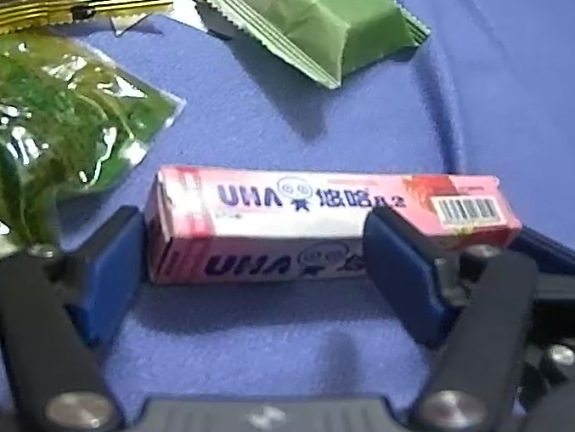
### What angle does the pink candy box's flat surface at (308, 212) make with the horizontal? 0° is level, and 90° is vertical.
2°

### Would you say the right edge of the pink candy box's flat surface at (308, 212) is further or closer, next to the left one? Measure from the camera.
further

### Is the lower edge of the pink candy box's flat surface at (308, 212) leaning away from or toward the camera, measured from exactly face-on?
toward the camera

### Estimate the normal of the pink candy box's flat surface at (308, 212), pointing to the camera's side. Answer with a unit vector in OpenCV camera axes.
[0.39, -0.53, -0.75]

